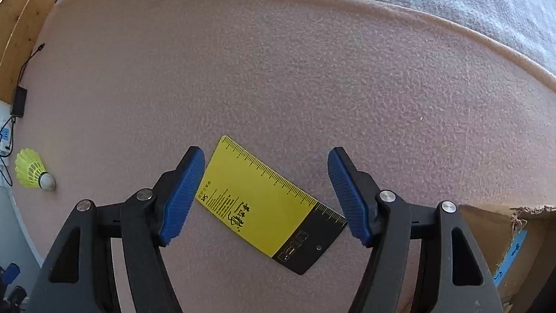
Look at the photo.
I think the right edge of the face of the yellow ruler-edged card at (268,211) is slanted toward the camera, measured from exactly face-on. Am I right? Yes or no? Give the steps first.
Normal (right, down, forward): [-0.20, -0.02, -0.98]
Result: yes
